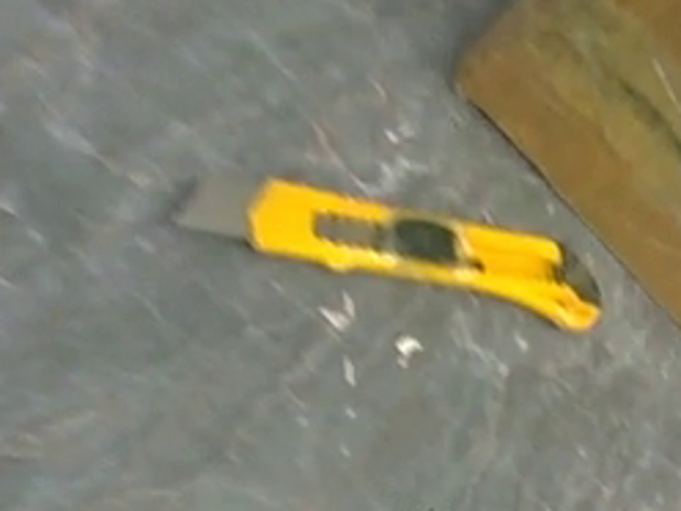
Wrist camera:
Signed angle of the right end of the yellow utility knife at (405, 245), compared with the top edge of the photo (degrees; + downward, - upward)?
12
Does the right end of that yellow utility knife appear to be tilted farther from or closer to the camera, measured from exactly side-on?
farther
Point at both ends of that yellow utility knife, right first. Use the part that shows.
(605, 288) and (180, 197)
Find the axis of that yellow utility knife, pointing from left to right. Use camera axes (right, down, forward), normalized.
[0.90, 0.17, 0.39]
